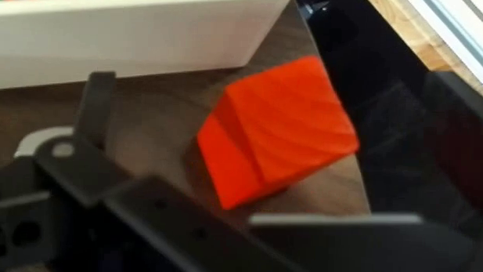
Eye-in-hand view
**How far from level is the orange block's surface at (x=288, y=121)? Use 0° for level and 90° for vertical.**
8 degrees

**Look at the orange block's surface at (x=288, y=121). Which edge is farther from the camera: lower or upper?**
Upper

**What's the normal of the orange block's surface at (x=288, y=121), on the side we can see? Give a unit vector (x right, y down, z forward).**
(0.07, -0.17, -0.98)

